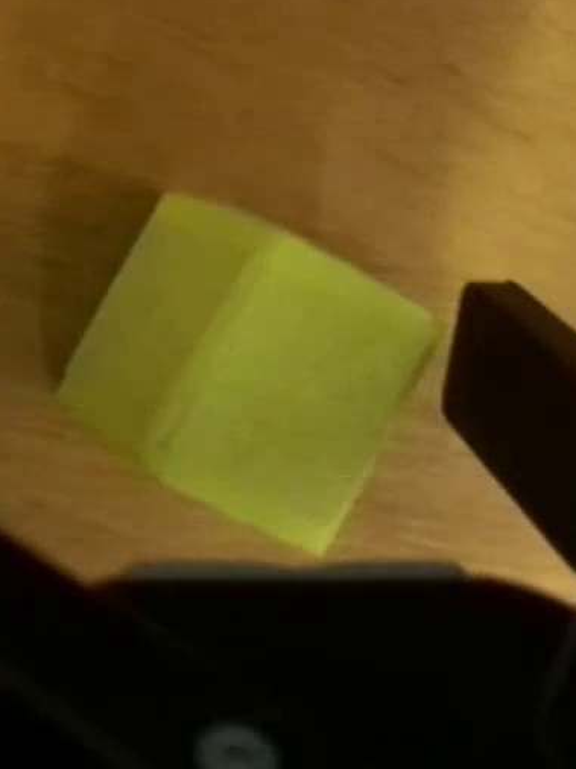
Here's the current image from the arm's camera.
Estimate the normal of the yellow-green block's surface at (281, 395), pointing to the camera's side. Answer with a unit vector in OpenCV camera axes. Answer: [0.46, 0.24, -0.86]
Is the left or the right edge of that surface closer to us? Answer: The left edge
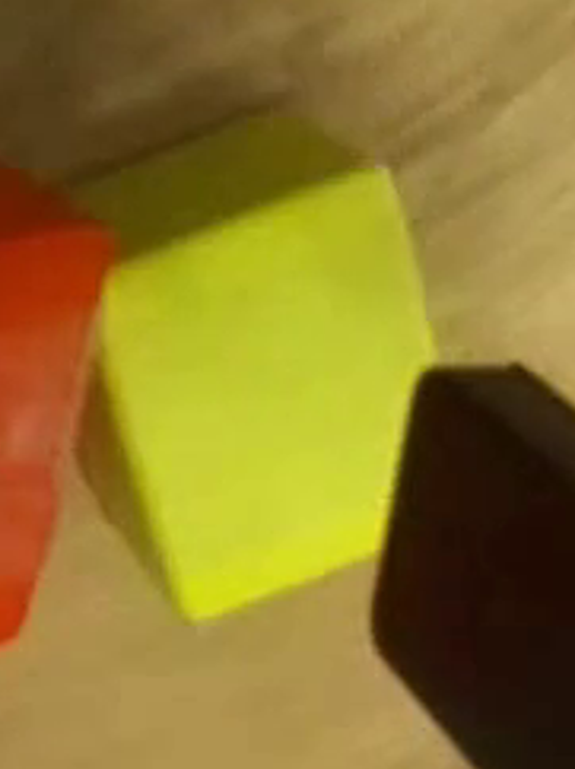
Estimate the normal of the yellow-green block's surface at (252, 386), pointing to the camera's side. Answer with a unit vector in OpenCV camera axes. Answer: [0.39, 0.37, -0.84]
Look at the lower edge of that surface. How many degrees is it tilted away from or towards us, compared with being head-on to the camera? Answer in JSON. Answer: {"direction": "away", "degrees": 24}
